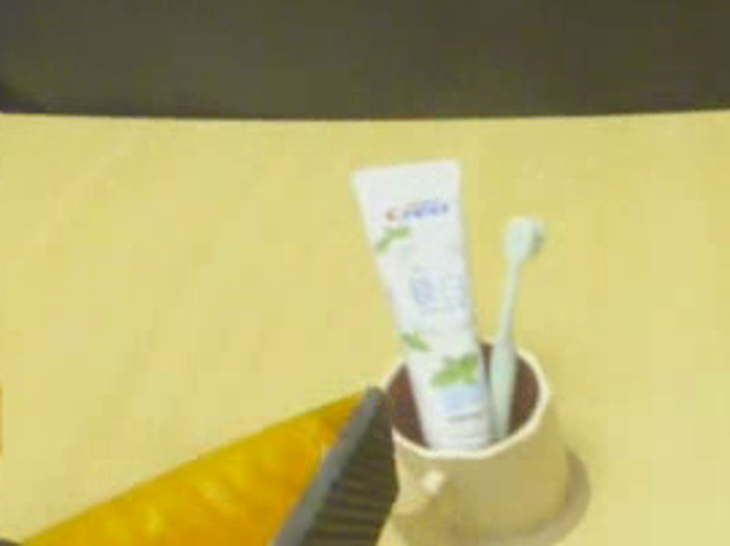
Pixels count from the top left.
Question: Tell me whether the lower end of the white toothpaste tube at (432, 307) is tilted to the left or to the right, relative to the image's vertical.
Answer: right

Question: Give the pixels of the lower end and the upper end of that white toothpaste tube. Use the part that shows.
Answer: (466, 450) and (404, 164)

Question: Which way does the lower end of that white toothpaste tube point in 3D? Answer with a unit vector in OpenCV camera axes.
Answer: (0.15, 0.99, -0.03)

